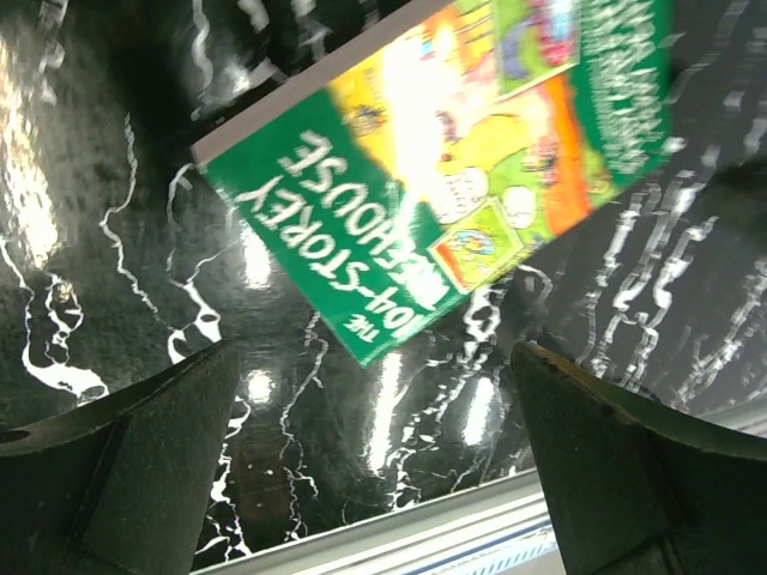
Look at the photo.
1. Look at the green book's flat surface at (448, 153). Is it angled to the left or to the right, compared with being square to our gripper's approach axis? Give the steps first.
Normal (right, down, forward): [0.40, 0.53, -0.75]
Fingers: [0.01, -0.76, 0.66]
Result: Right
